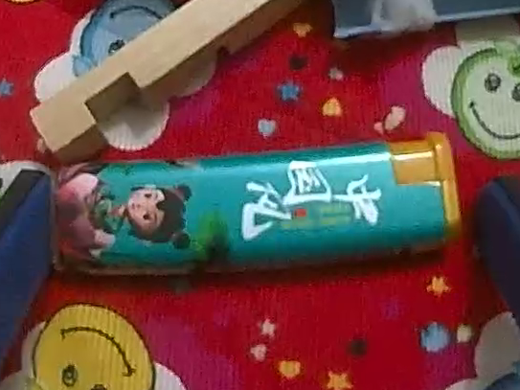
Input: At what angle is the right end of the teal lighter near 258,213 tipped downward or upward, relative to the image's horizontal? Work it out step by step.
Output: Ends: right 457,189; left 59,222
Result: 5° upward
